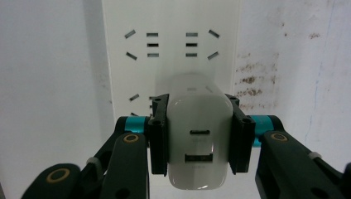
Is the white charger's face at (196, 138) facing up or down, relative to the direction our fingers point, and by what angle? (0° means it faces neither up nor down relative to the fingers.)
up by 2 deg
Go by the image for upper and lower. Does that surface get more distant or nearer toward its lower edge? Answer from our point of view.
more distant
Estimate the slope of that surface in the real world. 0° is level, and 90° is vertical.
1 deg
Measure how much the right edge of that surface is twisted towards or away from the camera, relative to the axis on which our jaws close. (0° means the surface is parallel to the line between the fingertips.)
0 deg
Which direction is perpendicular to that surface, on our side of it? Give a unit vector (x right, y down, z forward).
[0.00, 0.27, -0.96]
